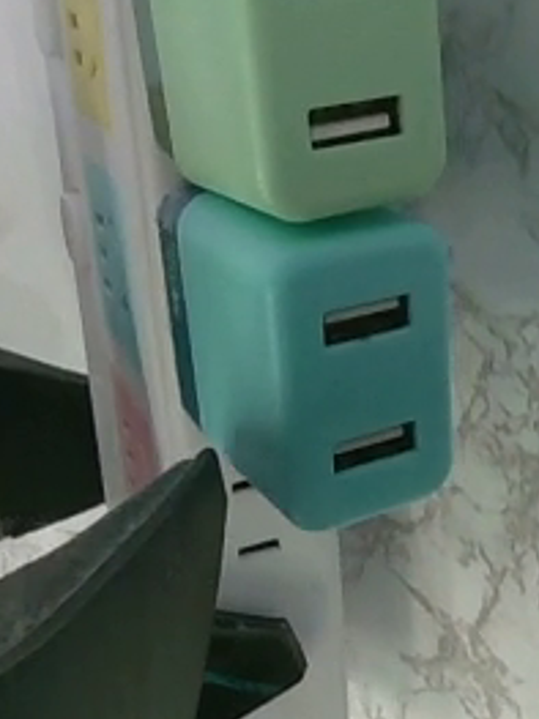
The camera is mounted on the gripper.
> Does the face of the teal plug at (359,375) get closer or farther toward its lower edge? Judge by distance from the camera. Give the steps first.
Normal (right, down, forward): (0.29, 0.35, -0.89)
Result: farther
